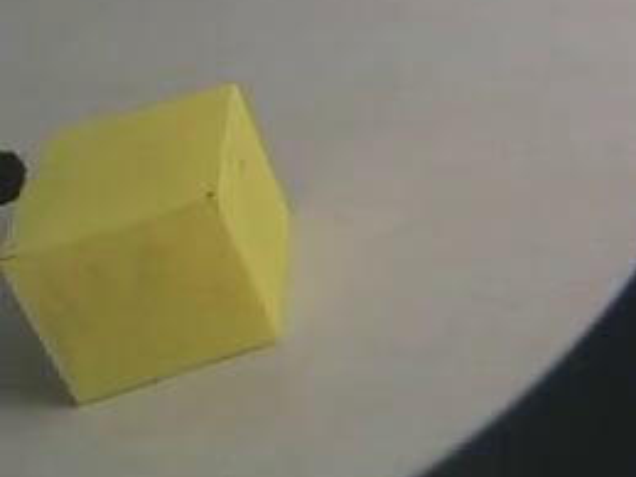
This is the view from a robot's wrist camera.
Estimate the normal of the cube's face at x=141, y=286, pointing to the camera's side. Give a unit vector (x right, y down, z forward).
[-0.04, 0.58, -0.82]

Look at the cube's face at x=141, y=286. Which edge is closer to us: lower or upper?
Upper

